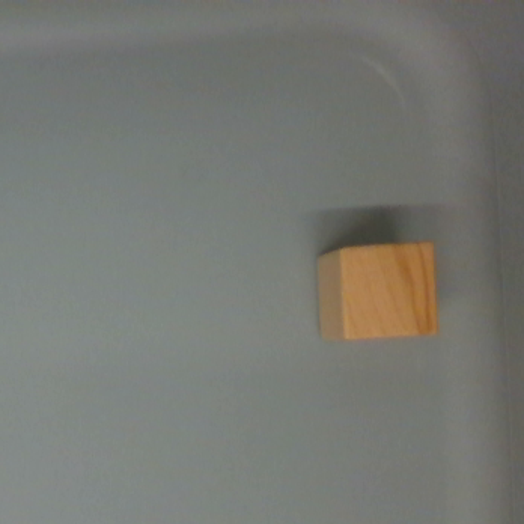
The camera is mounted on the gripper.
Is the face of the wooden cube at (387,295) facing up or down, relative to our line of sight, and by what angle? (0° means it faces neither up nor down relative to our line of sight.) Up by 1°.
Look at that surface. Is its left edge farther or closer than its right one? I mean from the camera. Closer.
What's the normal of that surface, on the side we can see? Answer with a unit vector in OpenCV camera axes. x=0.20, y=-0.06, z=-0.98
